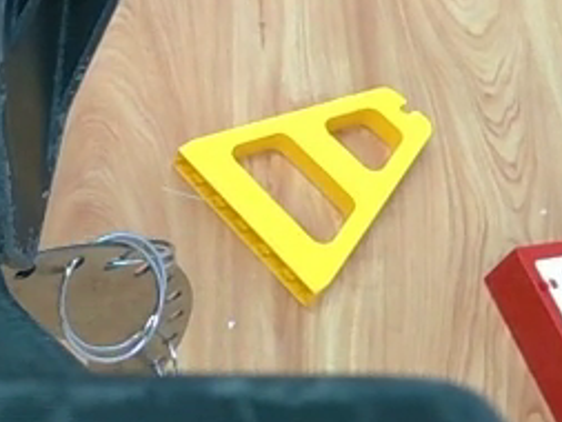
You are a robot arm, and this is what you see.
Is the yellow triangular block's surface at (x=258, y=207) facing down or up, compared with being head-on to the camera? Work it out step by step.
Normal (right, down, forward): x=0.29, y=-0.51, z=-0.81
Result: up
